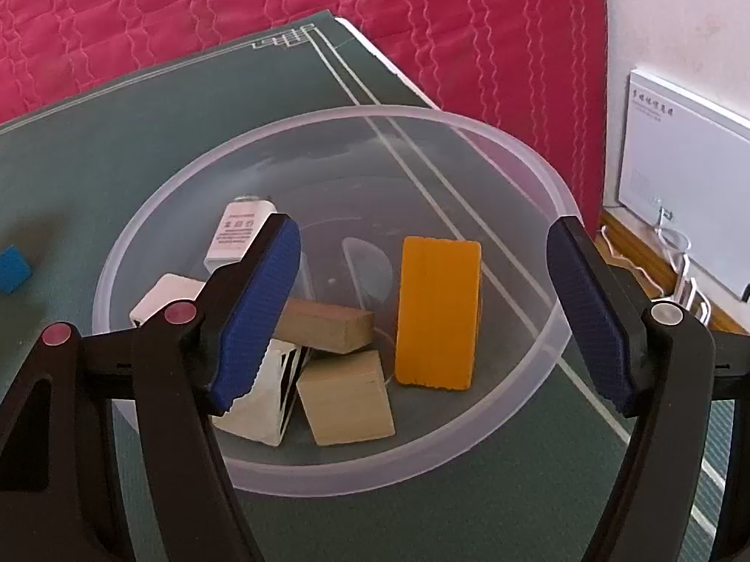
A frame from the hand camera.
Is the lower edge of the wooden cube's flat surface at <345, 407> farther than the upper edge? Yep
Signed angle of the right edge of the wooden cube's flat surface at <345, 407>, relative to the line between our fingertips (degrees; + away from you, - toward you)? 5
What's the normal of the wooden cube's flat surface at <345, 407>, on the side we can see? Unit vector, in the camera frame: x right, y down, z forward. [-0.01, 0.08, -1.00]
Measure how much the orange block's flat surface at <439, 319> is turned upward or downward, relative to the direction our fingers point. 32 degrees upward
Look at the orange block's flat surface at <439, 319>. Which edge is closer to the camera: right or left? The right edge
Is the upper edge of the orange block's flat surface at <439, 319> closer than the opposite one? Yep
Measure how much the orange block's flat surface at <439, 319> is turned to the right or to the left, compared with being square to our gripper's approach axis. 12 degrees to the left
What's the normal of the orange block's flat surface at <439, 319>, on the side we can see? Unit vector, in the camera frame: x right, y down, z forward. [-0.27, 0.08, -0.96]
